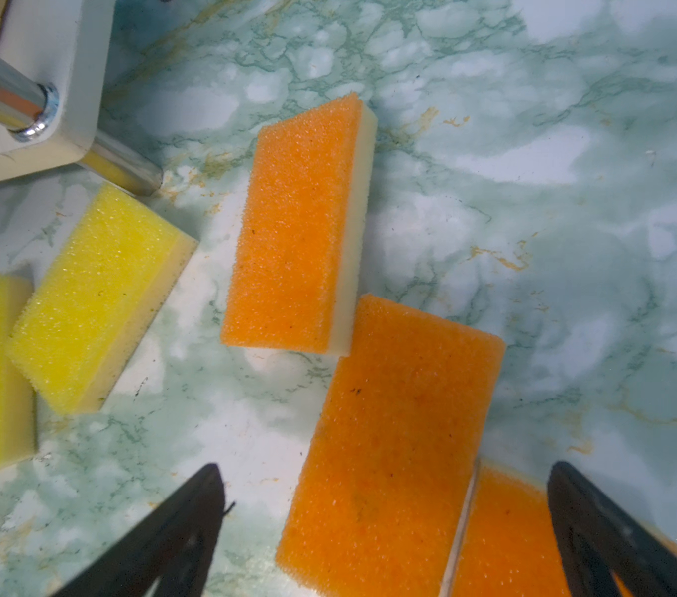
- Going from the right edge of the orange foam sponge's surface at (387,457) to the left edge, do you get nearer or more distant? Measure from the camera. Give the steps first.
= Normal (right, down, forward): (-0.39, -0.19, -0.90)
Result: More distant
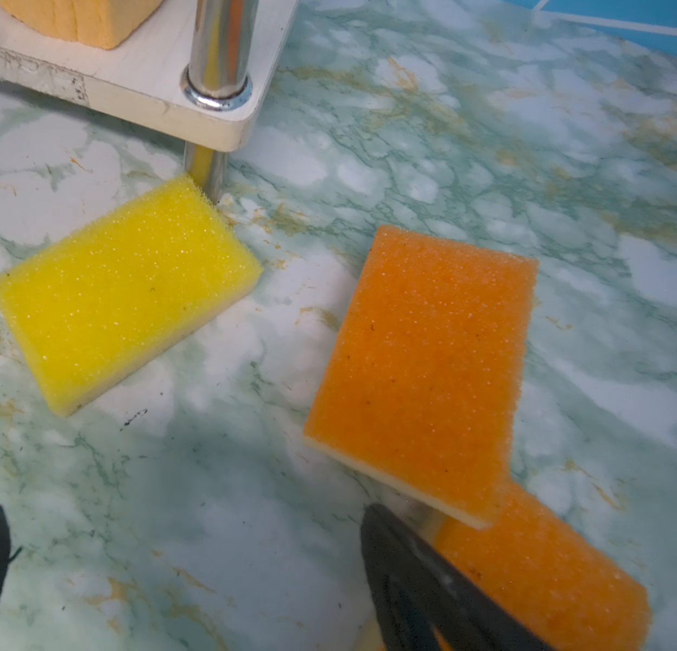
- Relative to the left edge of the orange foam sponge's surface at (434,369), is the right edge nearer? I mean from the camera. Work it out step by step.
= Normal (right, down, forward): (0.13, -0.49, -0.86)
Result: Nope
